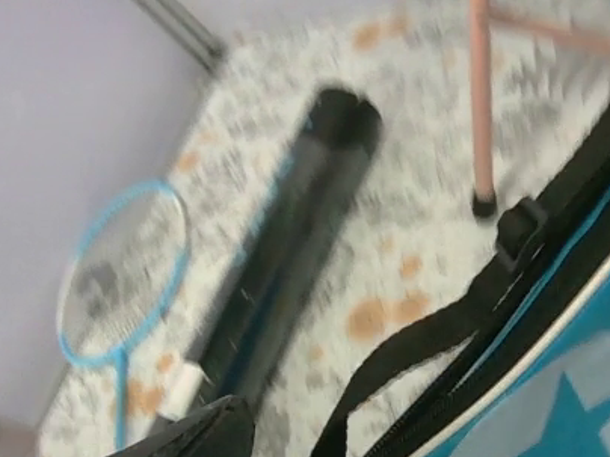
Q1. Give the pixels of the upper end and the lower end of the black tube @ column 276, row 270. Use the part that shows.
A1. column 359, row 96 and column 193, row 447

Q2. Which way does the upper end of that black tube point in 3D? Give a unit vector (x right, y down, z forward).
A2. (0.40, -0.85, 0.34)

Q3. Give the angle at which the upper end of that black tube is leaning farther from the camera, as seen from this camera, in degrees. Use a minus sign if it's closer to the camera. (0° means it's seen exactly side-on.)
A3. 17

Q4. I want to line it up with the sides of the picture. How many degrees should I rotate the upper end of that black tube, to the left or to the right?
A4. Turn it to the left by 25°

